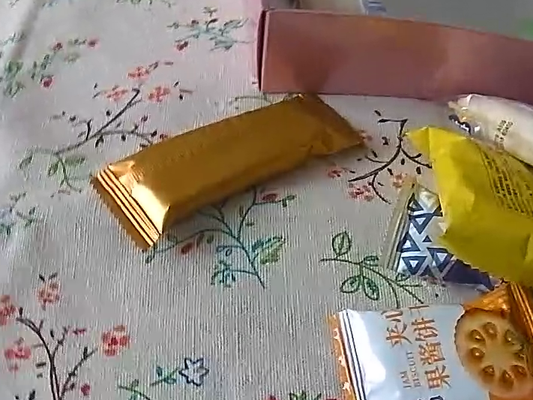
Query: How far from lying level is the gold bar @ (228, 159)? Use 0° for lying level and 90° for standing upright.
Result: 2°.
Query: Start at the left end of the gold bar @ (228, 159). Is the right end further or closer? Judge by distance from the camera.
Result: Further.
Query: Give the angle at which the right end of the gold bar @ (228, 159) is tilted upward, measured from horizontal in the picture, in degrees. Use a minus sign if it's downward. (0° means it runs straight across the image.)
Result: 22
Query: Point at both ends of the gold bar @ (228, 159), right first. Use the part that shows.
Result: (355, 113) and (104, 213)
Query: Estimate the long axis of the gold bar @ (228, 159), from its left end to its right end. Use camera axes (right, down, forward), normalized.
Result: (0.85, -0.37, 0.38)
